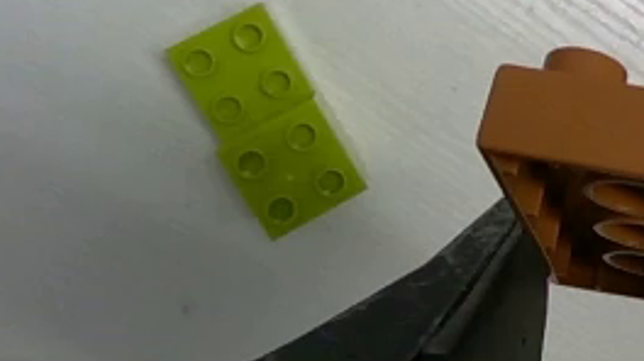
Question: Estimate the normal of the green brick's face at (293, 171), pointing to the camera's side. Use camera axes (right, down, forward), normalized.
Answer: (-0.07, 0.06, -1.00)

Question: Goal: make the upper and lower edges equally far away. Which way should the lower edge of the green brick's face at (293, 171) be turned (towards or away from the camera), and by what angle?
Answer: Turn it towards the camera by 3°

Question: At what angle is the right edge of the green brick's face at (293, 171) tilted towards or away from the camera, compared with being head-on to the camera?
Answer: Towards by 6°

